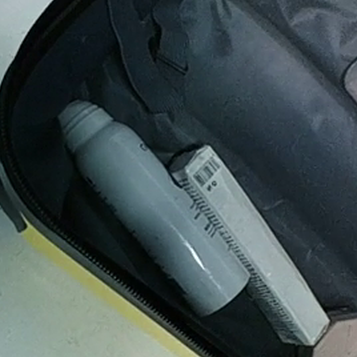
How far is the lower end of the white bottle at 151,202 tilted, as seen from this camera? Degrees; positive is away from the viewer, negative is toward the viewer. 0
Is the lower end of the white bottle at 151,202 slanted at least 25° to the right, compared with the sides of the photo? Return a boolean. true
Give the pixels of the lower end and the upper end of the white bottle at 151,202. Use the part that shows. 229,302 and 68,106
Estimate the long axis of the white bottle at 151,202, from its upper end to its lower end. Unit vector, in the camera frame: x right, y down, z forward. (0.64, 0.77, 0.00)
